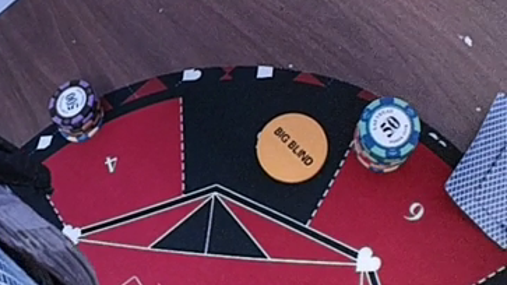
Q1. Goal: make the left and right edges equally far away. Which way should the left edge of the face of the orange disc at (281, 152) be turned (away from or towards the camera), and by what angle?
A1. Turn it towards the camera by 7°.

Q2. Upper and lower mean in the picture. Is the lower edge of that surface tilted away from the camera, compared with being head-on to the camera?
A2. No.

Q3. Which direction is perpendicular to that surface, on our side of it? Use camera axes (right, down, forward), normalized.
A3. [-0.17, -0.37, -0.91]

